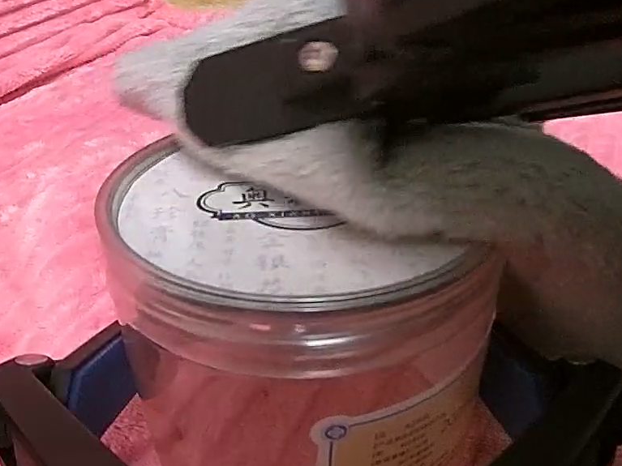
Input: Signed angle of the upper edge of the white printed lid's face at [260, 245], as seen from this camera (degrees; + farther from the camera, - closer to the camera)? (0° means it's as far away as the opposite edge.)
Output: 53
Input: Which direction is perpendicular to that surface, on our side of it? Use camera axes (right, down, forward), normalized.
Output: x=-0.04, y=-0.80, z=-0.59
